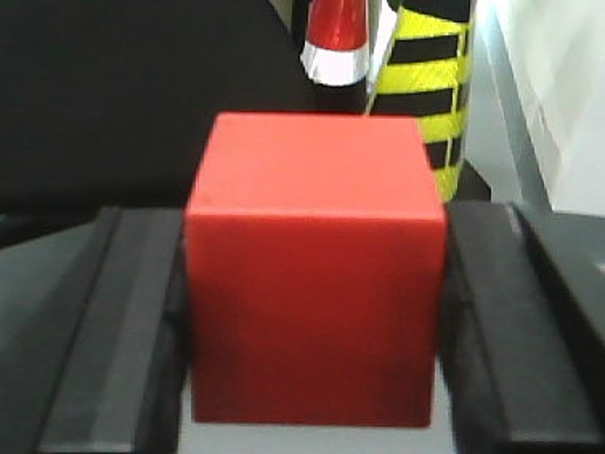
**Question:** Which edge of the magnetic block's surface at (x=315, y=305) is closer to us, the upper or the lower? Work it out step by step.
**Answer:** Normal (right, down, forward): x=0.08, y=0.55, z=-0.83
Result: upper

